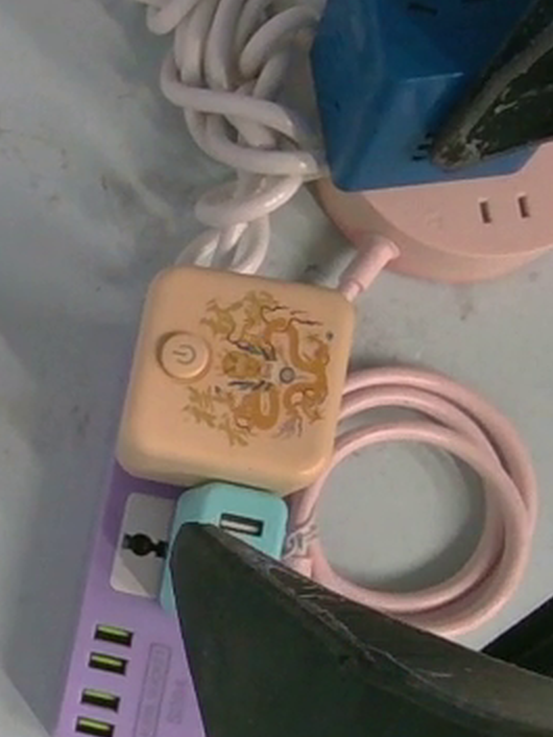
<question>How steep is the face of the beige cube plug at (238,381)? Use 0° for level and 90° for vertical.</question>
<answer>4°</answer>
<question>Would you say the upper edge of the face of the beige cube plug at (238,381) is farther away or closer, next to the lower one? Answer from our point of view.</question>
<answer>Farther away</answer>
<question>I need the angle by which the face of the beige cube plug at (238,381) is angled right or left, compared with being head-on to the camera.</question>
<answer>Right by 10°</answer>
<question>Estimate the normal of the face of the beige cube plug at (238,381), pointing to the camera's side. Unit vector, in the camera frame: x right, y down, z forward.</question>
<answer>x=0.20, y=-0.23, z=-0.95</answer>
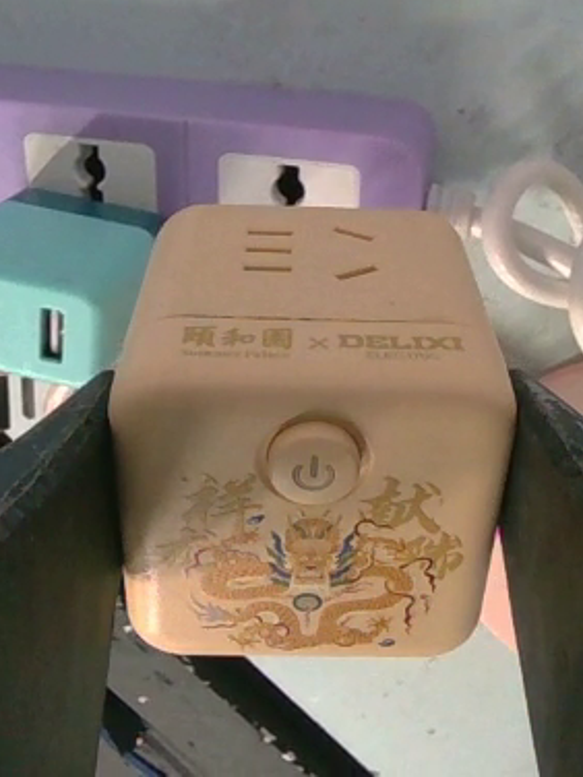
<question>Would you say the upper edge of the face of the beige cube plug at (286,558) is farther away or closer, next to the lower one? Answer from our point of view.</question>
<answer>Closer</answer>
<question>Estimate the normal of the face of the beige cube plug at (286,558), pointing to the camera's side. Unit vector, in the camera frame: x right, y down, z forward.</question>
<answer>x=0.01, y=0.47, z=-0.88</answer>
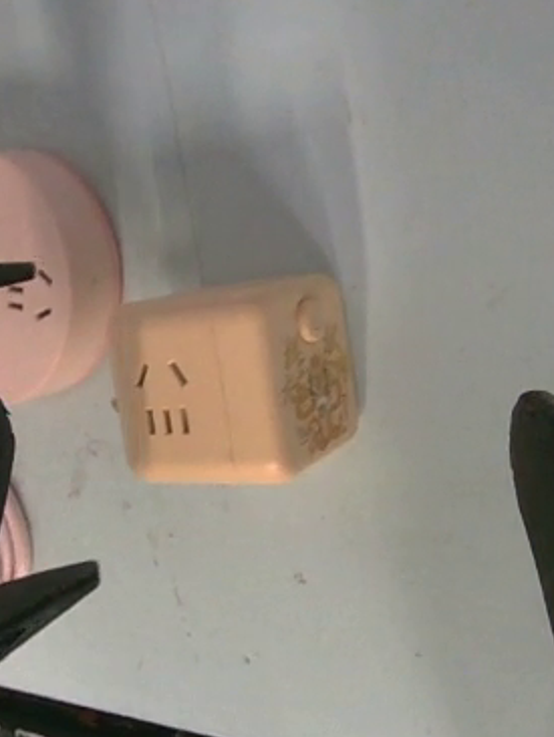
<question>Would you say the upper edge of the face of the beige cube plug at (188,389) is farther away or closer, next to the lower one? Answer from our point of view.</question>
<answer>Closer</answer>
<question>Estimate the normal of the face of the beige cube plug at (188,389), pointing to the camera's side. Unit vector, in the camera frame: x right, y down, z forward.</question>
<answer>x=-0.49, y=0.20, z=-0.85</answer>
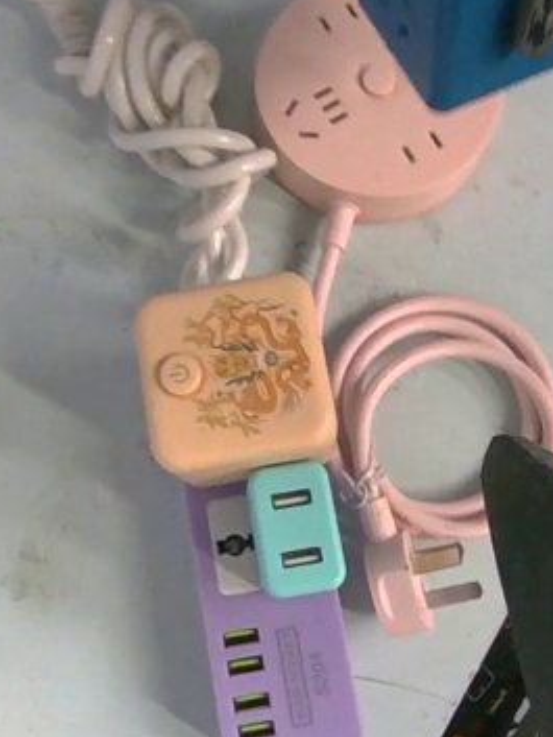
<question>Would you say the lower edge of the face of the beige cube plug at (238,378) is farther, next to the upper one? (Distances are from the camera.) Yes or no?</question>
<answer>No</answer>
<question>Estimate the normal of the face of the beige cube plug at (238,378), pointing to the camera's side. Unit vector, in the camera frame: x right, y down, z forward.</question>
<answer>x=-0.04, y=-0.21, z=-0.98</answer>
